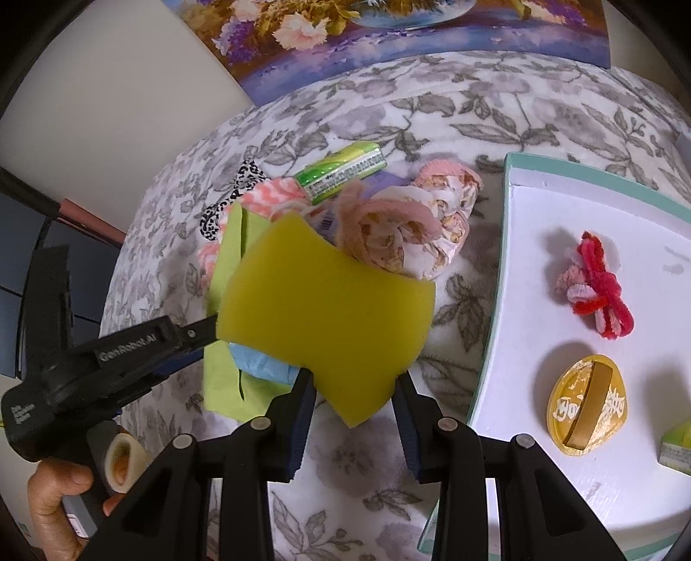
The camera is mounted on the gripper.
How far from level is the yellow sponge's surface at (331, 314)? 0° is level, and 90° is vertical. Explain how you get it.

Normal (right, down, forward): [-0.07, -0.23, -0.97]
Up: [-0.44, -0.33, -0.84]
Result: 23 deg.

